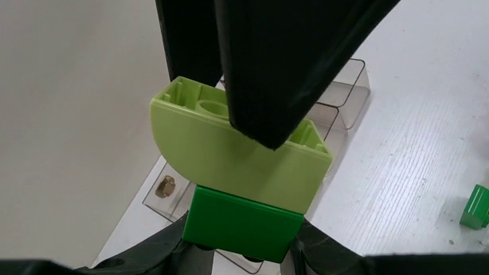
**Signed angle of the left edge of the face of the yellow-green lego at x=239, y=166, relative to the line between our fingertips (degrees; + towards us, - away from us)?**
0

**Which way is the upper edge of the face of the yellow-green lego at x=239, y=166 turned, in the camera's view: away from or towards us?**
Towards us.

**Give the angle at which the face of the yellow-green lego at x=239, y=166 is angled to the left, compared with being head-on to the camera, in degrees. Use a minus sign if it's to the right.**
3

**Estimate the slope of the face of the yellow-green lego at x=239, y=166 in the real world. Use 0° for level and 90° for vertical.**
59 degrees.

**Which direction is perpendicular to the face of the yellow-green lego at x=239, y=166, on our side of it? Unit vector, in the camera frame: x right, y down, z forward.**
[-0.03, 0.40, -0.92]

